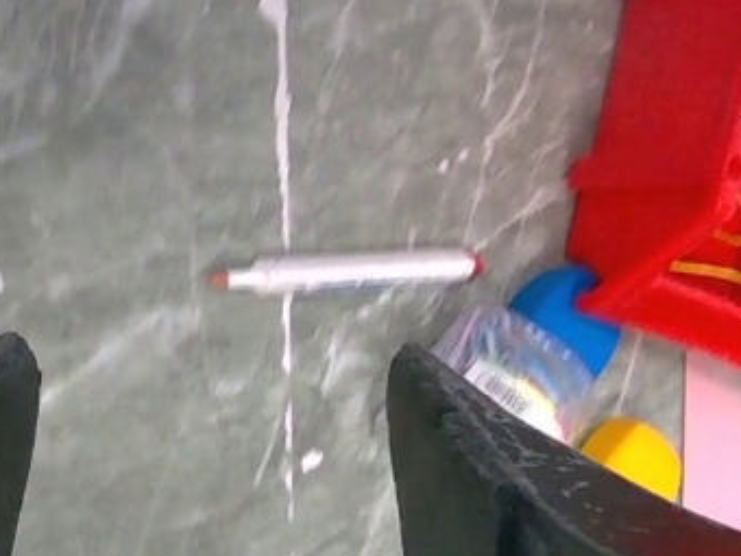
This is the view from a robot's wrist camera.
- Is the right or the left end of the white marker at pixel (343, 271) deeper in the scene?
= The right end.
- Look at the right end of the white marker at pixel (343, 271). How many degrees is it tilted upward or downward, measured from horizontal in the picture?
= Upward by 4 degrees.
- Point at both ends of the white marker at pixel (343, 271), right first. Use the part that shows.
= (482, 262) and (208, 280)
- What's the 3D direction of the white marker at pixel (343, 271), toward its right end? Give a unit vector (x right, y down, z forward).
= [0.85, -0.06, 0.53]
